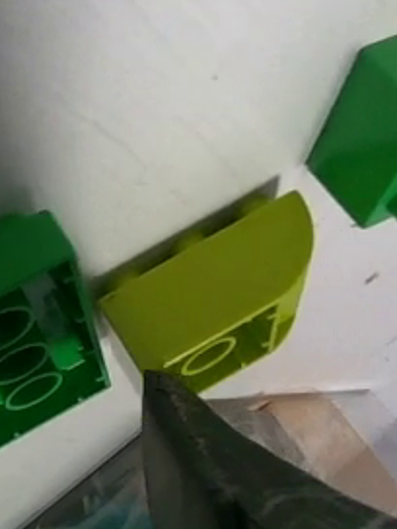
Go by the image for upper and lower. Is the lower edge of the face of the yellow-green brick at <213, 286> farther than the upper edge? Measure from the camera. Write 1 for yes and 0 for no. 0
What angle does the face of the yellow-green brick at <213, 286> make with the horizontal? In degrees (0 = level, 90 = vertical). 85 deg
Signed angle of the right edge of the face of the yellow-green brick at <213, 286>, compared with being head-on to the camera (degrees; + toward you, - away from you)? 1
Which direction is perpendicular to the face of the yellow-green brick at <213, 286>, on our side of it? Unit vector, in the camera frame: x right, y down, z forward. [-0.03, -0.35, -0.94]
